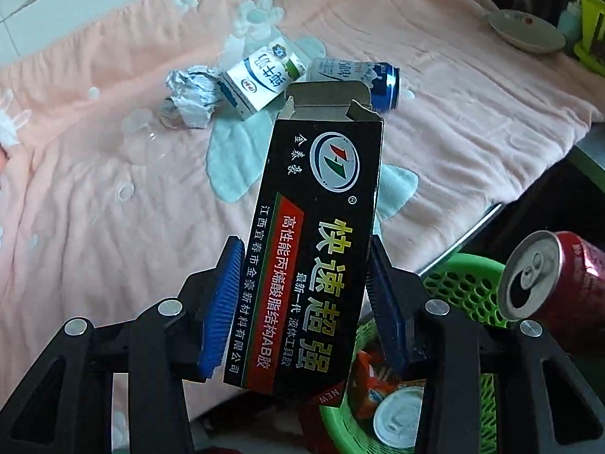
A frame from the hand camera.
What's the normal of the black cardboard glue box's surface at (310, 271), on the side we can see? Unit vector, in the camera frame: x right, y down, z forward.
[-0.18, -0.16, -0.97]

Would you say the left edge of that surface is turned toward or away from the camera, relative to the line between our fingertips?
away

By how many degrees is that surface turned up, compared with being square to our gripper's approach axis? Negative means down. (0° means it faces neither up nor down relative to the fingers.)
36

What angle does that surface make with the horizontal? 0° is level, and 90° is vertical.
23°

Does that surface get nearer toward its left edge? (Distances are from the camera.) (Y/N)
N

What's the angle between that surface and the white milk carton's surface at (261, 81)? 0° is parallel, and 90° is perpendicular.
43°

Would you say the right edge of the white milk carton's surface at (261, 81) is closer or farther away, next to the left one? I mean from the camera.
farther away

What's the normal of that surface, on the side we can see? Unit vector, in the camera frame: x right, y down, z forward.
[0.54, -0.03, -0.84]

